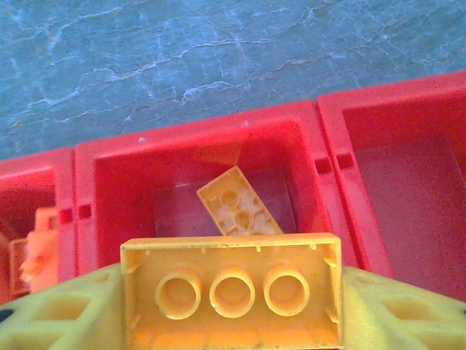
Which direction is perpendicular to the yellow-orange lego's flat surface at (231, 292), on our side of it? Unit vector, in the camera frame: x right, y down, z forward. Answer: [-0.02, 0.01, -1.00]
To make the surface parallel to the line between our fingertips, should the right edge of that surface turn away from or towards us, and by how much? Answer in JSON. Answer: {"turn": "none", "degrees": 0}
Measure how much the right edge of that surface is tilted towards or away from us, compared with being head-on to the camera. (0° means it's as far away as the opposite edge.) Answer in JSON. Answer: {"direction": "towards", "degrees": 1}
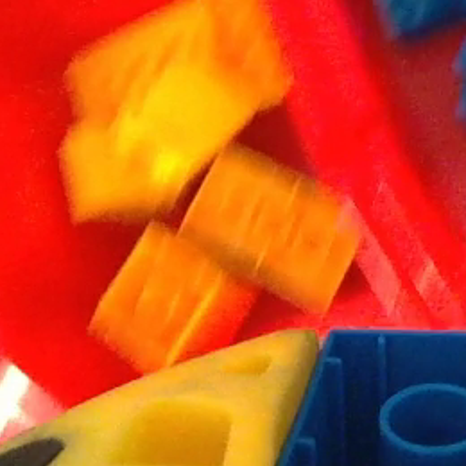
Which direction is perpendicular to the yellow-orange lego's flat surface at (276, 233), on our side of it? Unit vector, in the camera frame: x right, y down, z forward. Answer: [-0.47, -0.12, -0.88]
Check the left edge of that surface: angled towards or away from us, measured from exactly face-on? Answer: Away
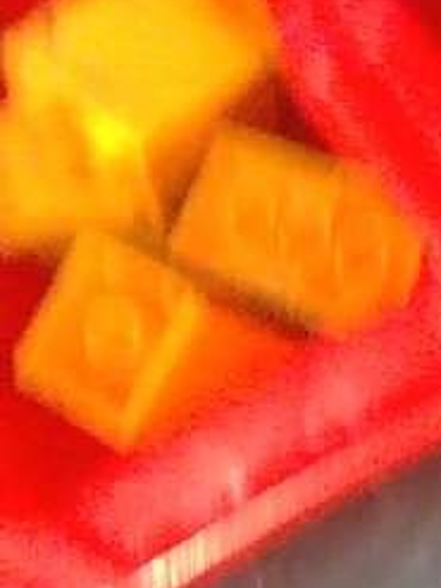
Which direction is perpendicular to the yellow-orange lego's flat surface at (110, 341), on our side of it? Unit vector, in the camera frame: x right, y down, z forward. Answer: [-0.61, -0.30, -0.73]
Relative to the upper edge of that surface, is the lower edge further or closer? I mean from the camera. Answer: Closer
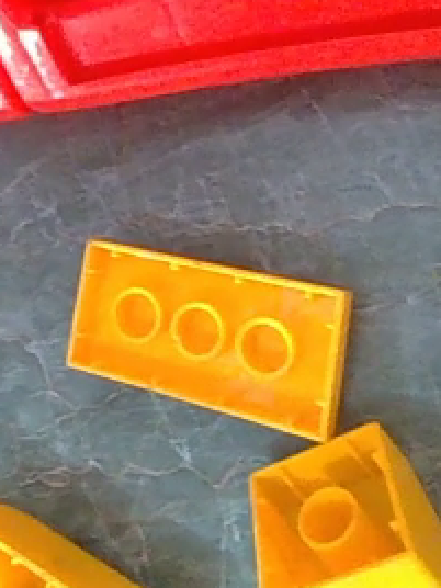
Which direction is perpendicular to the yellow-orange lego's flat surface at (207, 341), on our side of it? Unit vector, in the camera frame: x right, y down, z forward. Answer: [-0.38, 0.01, -0.93]
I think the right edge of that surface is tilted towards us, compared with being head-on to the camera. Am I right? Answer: Yes
